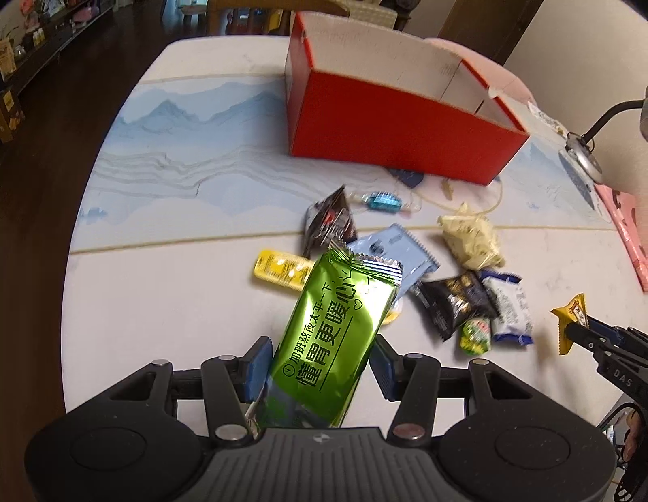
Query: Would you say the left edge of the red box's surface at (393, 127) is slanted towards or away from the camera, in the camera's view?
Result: towards
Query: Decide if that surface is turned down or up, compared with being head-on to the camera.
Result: down
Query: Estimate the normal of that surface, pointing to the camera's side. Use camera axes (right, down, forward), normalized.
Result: x=0.09, y=0.90, z=-0.43
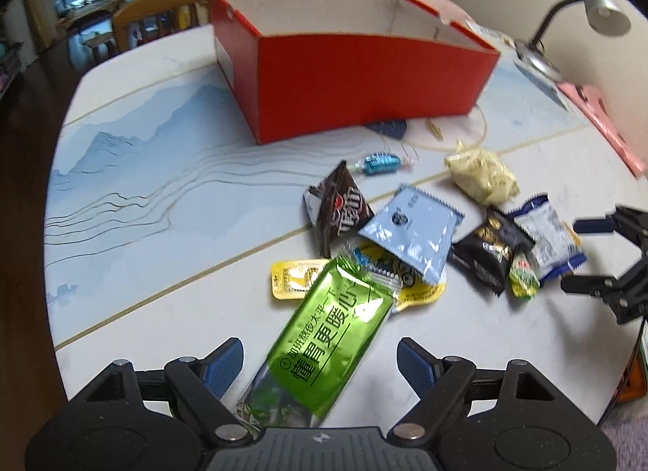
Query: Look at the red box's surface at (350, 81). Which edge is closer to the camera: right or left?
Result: left
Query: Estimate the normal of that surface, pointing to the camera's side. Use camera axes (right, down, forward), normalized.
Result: x=0.40, y=0.83, z=-0.38
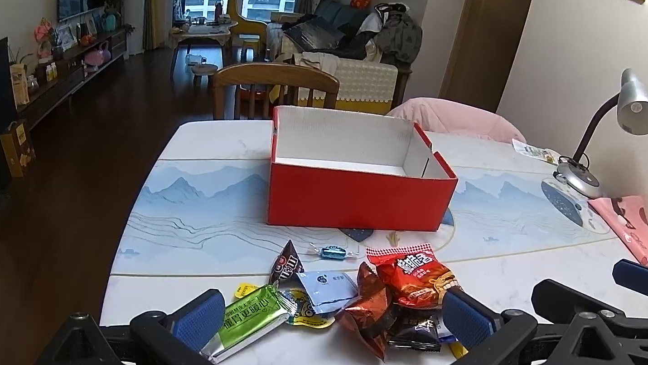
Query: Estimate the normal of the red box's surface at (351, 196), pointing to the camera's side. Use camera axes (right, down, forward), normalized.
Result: x=0.08, y=0.61, z=-0.79
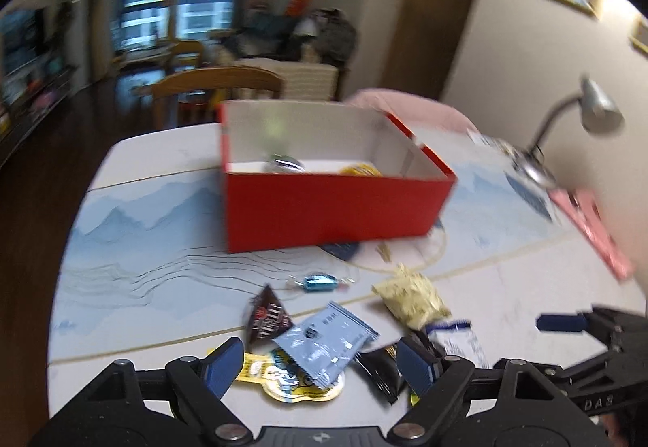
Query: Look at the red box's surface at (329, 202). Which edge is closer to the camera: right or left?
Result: left
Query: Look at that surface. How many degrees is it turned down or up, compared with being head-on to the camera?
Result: 44 degrees down
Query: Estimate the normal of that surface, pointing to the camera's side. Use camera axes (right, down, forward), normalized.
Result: x=0.27, y=0.71, z=-0.65
